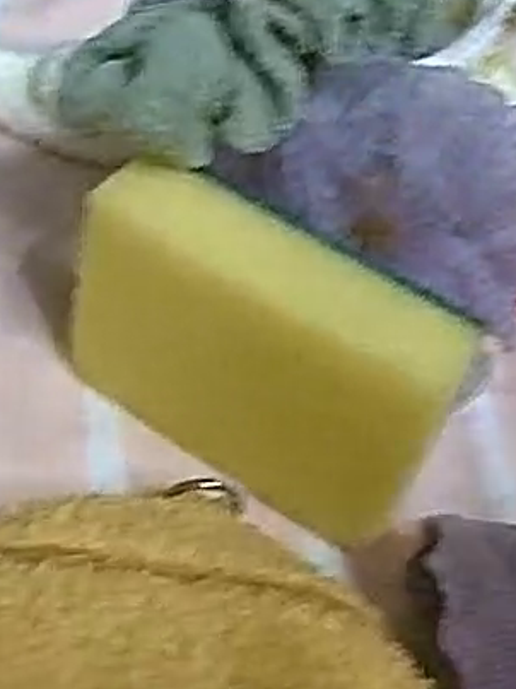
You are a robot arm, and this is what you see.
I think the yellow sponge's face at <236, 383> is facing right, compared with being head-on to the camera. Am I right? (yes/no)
no

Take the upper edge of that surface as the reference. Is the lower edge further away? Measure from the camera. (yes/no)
yes

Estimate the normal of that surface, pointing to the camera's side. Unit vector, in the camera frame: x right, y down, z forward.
[-0.43, 0.38, -0.82]

